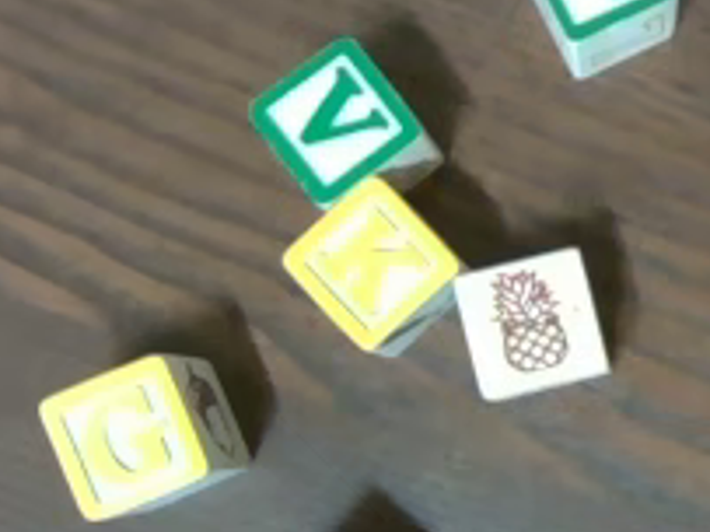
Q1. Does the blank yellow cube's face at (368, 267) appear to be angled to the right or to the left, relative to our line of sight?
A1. left

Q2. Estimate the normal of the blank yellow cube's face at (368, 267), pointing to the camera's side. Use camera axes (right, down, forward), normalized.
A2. x=-0.23, y=-0.12, z=-0.97

